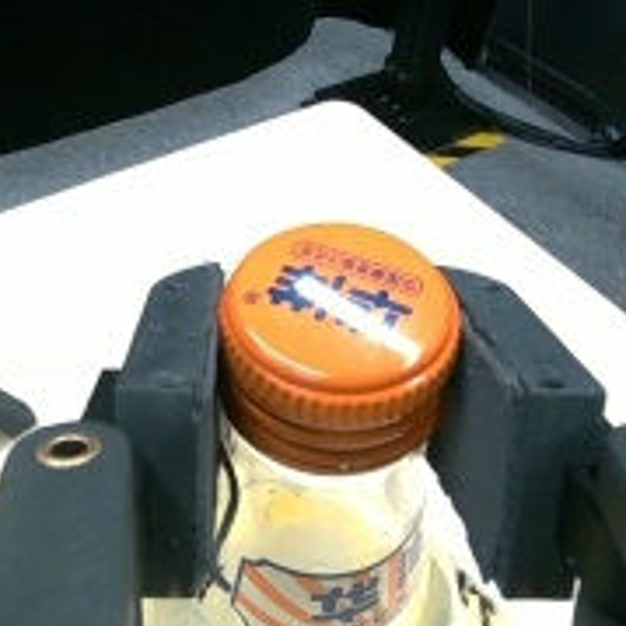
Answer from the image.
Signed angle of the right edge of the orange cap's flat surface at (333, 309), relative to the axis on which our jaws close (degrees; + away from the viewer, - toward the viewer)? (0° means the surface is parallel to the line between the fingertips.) 0
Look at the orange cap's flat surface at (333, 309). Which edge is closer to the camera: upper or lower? Lower
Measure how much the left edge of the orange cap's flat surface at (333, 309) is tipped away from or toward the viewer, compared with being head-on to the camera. Toward by 6°
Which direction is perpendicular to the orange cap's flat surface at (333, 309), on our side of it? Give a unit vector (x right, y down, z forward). x=0.05, y=-0.73, z=-0.69
